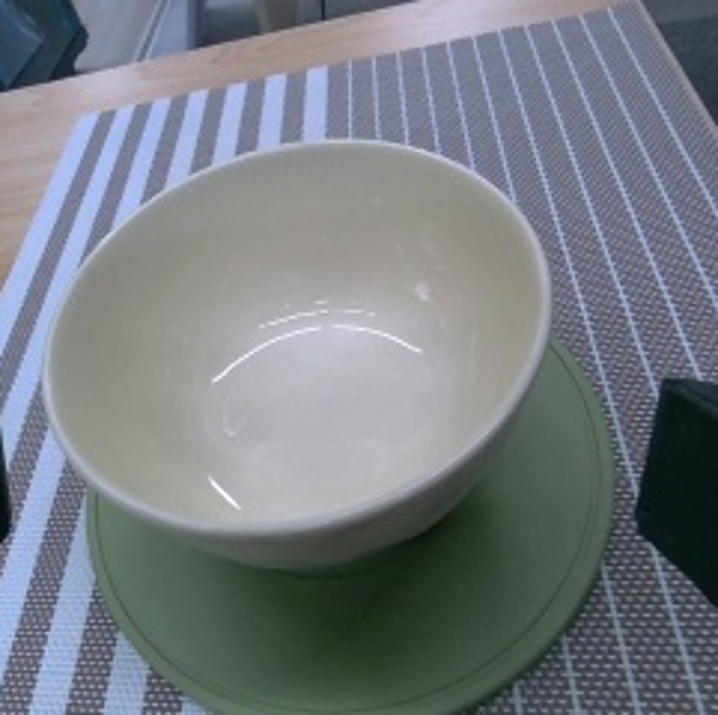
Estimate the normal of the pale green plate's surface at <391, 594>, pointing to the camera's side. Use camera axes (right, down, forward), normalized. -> x=-0.13, y=-0.59, z=-0.80
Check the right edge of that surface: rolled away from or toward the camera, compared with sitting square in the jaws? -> toward
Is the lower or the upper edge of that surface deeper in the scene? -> upper
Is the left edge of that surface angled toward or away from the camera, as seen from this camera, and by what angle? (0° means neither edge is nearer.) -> away by 5°
